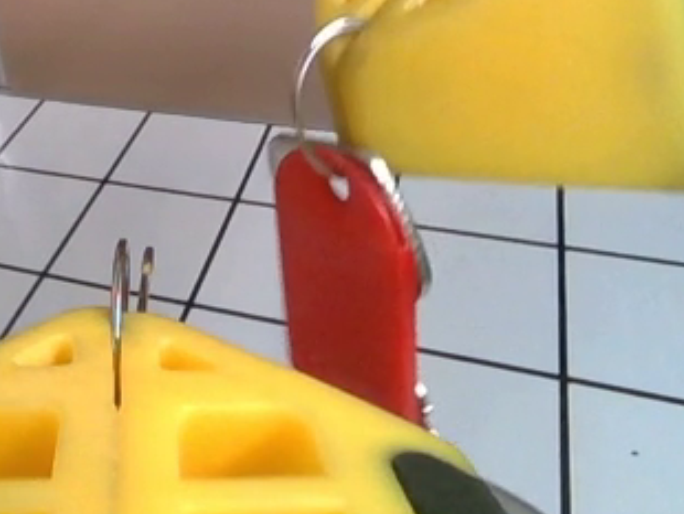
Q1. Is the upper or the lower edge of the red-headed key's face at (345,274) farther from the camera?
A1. the lower edge

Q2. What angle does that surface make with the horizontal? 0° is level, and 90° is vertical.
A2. 80 deg

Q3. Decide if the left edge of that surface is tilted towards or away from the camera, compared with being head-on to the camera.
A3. away from the camera

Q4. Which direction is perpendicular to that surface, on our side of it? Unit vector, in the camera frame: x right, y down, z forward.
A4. [-0.63, 0.39, -0.67]

